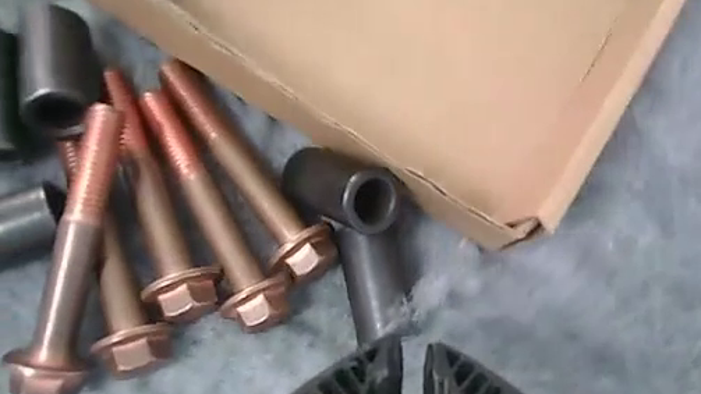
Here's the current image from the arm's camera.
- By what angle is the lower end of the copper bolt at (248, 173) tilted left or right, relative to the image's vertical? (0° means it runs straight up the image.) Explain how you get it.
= Ends: lower (321, 273); upper (167, 61)
Result: Right by 36°
